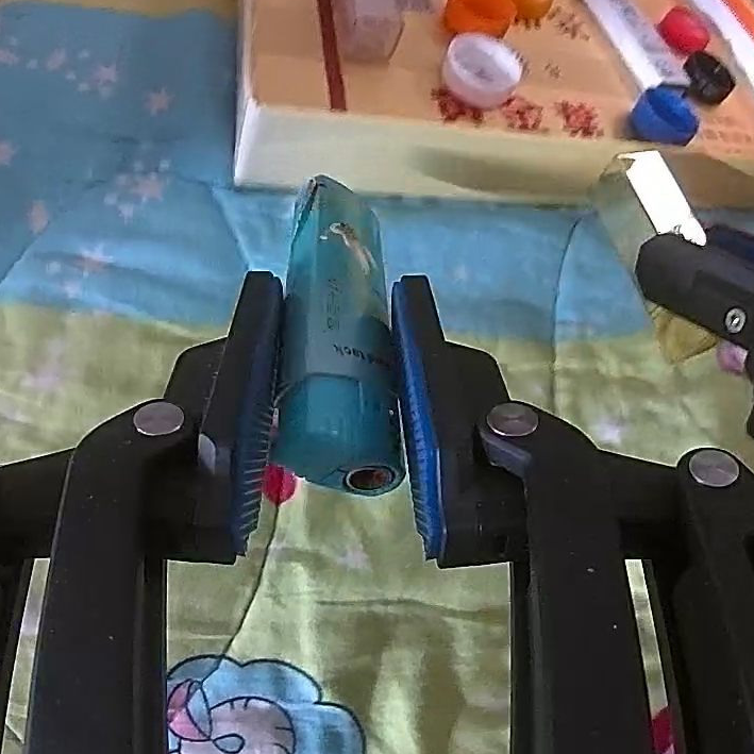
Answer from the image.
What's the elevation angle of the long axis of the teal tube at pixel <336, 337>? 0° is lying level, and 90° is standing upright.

11 deg

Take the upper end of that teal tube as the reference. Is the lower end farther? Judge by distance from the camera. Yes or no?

no

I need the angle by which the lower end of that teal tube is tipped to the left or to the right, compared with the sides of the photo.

1 deg to the right

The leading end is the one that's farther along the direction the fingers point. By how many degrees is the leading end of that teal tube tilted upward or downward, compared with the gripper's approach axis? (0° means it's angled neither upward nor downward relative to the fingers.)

18 deg upward

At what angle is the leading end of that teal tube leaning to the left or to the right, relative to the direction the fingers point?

1 deg to the left

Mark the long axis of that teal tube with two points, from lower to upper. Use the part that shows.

<340, 497> and <333, 176>

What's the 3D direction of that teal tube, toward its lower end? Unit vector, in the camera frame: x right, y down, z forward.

(0.06, 0.82, -0.57)

